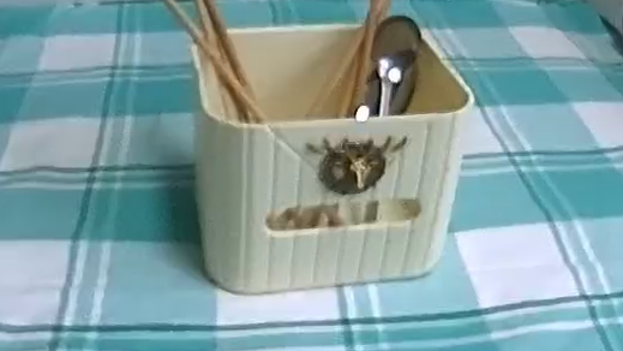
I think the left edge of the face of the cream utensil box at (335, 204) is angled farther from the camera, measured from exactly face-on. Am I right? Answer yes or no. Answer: no
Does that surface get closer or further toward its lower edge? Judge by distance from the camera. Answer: further
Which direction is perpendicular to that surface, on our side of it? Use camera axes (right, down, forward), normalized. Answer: x=0.21, y=0.58, z=-0.79
